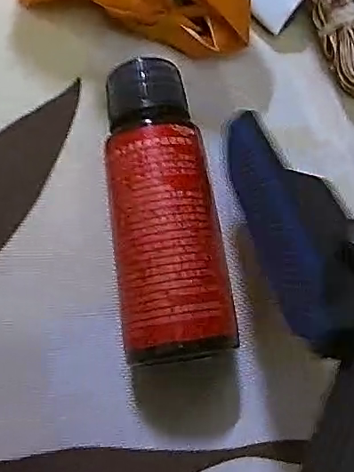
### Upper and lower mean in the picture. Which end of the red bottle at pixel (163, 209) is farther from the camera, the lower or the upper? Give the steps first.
Ends: upper (138, 58); lower (185, 359)
Axis, lower to upper (right, down, forward): [-0.16, -0.95, 0.27]
Result: The upper end

